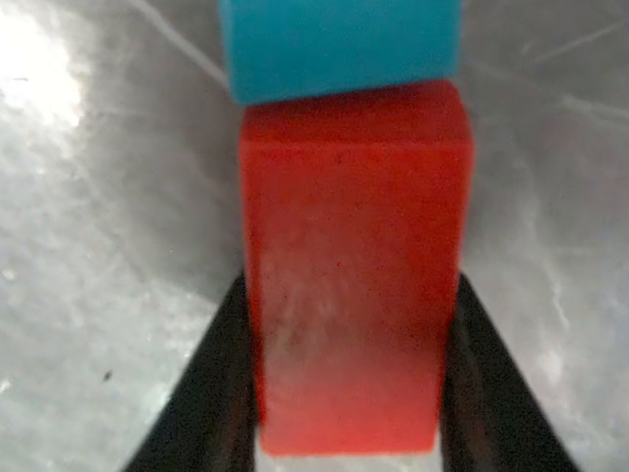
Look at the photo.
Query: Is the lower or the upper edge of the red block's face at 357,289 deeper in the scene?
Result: Lower
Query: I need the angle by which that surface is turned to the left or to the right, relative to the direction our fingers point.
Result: 3° right
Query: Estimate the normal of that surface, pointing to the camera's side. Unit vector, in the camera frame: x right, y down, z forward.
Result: (-0.01, 0.68, -0.73)
